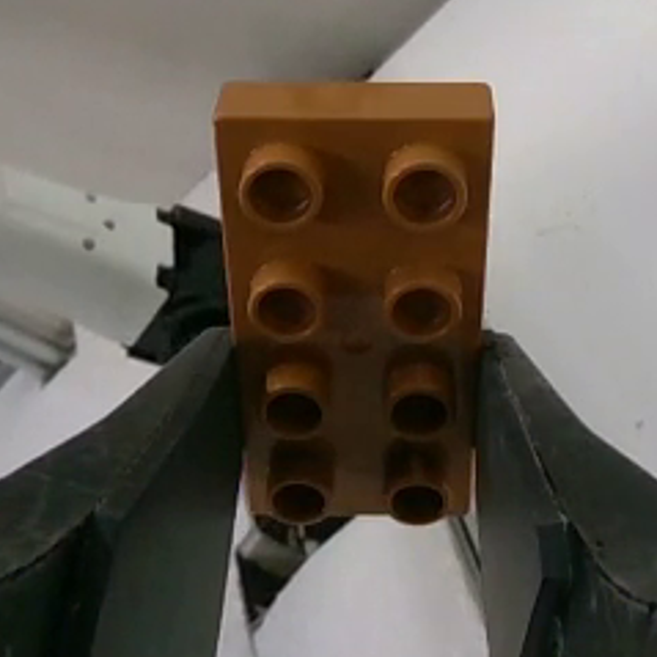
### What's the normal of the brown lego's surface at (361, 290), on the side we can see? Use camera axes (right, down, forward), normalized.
x=-0.04, y=0.59, z=-0.80

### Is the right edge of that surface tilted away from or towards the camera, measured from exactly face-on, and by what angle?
1 degree towards

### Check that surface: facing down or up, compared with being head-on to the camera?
down

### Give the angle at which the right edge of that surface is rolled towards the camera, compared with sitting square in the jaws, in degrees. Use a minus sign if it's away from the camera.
-1

